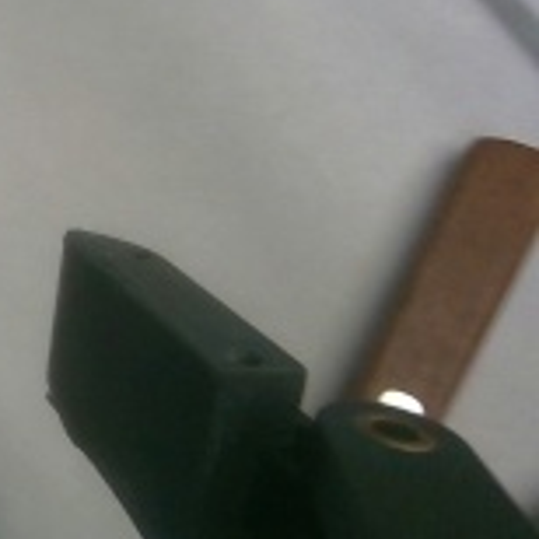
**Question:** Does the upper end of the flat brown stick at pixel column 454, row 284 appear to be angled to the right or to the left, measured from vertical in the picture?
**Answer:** To the right.

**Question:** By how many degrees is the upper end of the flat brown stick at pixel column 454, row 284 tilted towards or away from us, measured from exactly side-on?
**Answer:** Away from us by 26°.

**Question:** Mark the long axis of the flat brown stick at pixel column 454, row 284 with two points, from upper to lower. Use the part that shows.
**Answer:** column 518, row 144 and column 395, row 416

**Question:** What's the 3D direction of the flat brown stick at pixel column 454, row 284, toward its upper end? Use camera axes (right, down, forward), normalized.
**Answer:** x=0.36, y=-0.85, z=0.39

